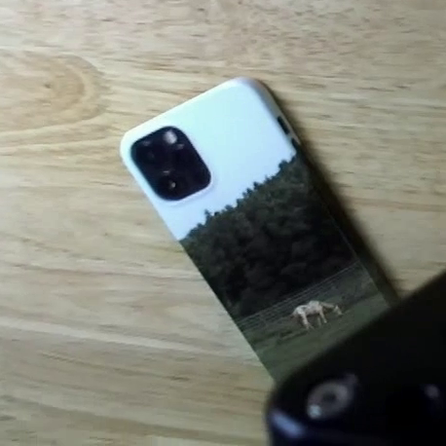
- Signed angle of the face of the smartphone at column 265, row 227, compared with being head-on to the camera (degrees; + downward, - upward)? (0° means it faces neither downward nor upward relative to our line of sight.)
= 29
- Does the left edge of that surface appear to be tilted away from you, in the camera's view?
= Yep.
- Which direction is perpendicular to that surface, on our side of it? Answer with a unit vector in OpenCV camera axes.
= [-0.46, 0.43, -0.78]
